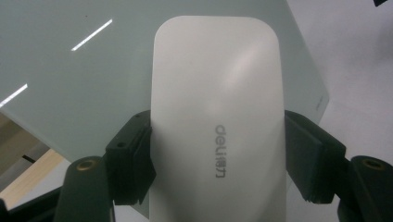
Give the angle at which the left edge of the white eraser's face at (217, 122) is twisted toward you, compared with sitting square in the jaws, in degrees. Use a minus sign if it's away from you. -1
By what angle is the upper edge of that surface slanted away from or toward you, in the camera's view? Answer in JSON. {"direction": "away", "degrees": 5}
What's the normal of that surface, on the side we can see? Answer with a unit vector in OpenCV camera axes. [-0.03, -0.15, -0.99]
